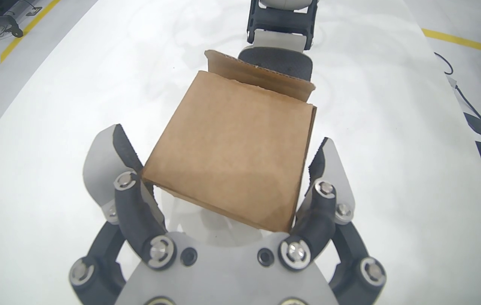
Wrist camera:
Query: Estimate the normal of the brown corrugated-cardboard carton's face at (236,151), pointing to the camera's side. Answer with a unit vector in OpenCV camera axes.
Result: [0.09, -0.34, -0.94]
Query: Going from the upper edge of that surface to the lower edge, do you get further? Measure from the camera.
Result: nope
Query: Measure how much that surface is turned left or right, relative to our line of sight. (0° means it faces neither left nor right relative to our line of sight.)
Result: right by 5 degrees
